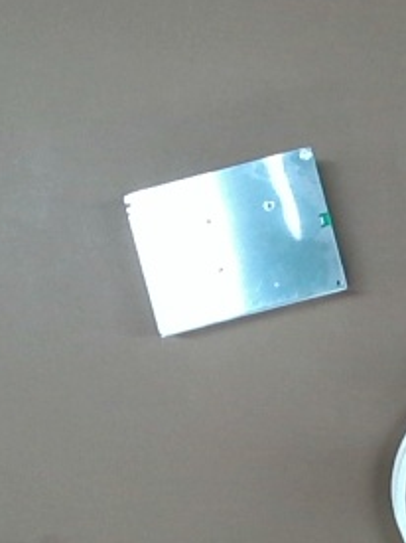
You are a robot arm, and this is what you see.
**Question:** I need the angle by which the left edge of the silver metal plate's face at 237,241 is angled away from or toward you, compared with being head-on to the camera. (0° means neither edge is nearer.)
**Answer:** 4 deg away from me

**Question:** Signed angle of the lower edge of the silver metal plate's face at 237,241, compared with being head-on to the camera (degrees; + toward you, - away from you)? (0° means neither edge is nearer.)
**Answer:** 3

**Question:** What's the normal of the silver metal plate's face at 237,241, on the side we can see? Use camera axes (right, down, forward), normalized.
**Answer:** x=-0.11, y=-0.01, z=-0.99

